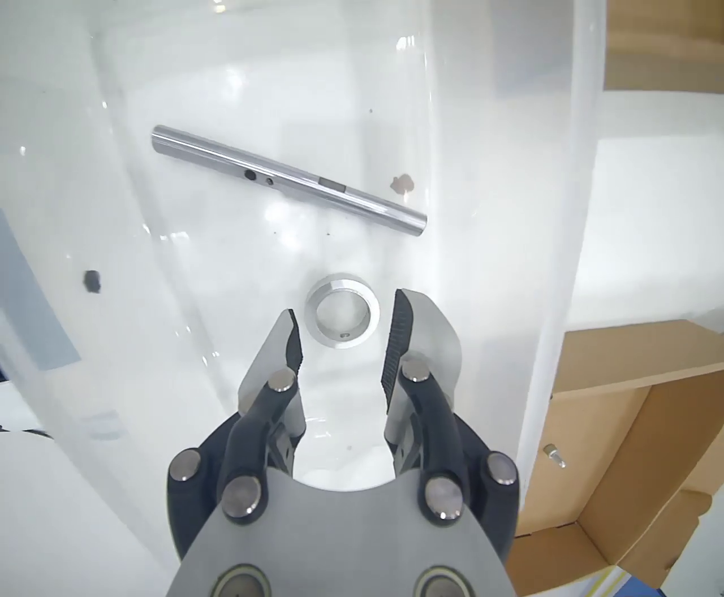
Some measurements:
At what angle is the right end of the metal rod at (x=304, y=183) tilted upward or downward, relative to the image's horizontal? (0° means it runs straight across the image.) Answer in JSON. {"direction": "down", "degrees": 18}
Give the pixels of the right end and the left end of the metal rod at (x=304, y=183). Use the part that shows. (x=425, y=225) and (x=151, y=136)
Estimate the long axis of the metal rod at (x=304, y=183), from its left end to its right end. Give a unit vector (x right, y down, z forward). x=0.95, y=0.28, z=0.16
